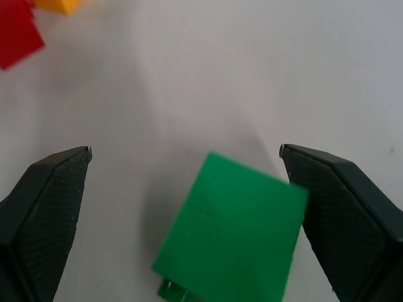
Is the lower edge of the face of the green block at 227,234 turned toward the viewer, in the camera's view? Yep
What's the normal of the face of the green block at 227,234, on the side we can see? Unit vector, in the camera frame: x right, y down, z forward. (0.02, -0.47, -0.88)
